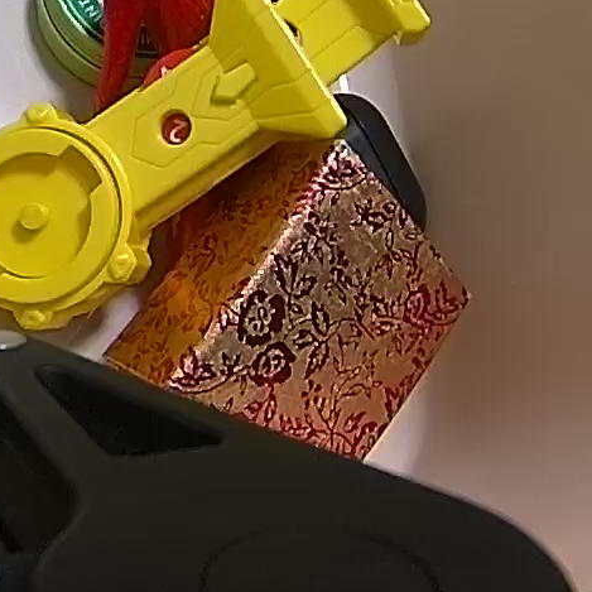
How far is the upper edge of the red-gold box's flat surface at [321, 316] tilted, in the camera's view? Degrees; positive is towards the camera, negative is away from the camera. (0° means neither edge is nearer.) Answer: 8
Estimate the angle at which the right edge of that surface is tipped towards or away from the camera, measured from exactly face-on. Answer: 33 degrees away from the camera
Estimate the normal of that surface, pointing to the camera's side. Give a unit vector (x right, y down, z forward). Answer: [0.52, 0.09, -0.85]
